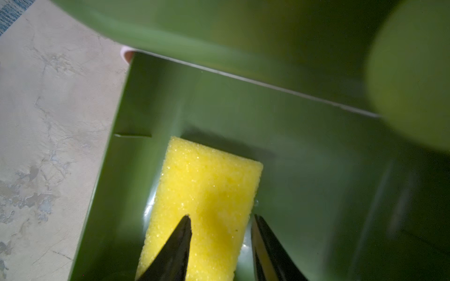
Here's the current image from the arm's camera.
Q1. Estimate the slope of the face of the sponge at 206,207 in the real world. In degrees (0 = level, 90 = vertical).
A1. 6°

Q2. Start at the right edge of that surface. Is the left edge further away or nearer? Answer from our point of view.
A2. further away

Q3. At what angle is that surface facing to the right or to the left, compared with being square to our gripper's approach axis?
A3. left by 7°

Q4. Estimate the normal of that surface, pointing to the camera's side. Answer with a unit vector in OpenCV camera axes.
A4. (-0.09, -0.06, -0.99)

